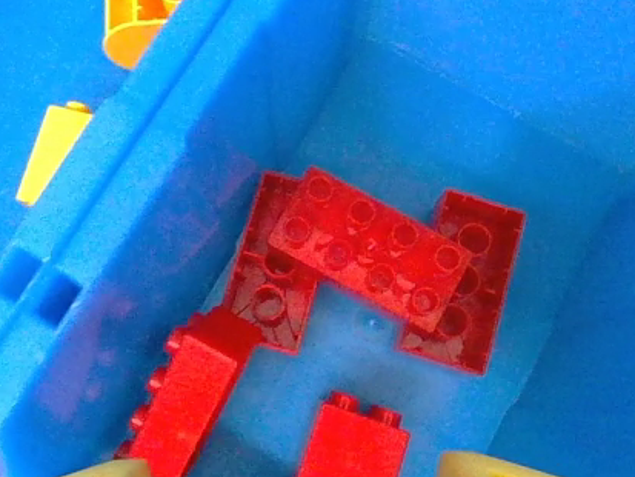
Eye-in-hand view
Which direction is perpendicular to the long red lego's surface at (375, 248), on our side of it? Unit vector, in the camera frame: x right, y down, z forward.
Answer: (0.02, -0.14, -0.99)
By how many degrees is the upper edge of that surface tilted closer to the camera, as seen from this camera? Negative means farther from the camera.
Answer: -7
